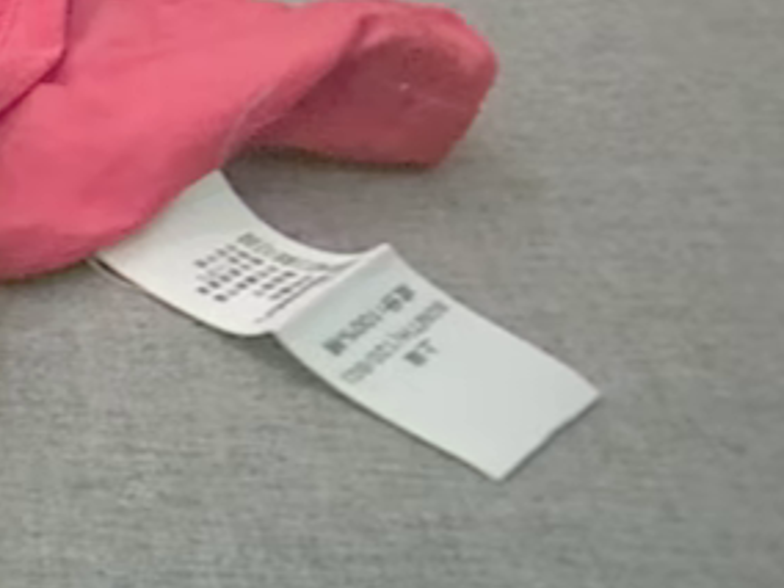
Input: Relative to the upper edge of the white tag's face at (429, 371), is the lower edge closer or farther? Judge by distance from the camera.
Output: Closer.
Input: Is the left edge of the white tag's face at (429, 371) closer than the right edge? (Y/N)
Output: Y
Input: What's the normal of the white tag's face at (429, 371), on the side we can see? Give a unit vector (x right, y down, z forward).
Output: x=0.26, y=-0.74, z=-0.62
